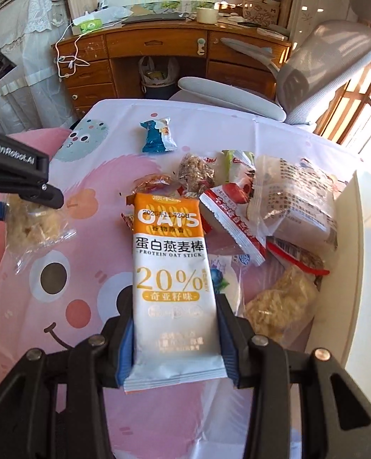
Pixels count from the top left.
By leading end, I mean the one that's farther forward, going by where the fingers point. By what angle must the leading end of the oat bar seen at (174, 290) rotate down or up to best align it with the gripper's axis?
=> Turn it 44 deg down
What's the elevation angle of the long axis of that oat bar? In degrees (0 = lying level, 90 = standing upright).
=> 9 deg
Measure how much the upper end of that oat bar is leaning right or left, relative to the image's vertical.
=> 5 deg left
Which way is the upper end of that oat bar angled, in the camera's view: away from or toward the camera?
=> Away
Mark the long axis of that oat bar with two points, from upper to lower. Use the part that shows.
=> (165, 190) and (183, 390)
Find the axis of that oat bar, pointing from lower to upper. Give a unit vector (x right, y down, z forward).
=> [-0.11, -0.82, 0.56]
